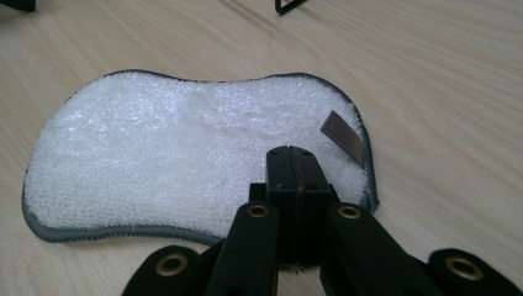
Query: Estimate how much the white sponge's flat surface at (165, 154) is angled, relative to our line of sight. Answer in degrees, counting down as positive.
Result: -27
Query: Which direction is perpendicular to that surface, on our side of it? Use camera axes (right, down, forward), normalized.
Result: (-0.03, -0.44, -0.90)
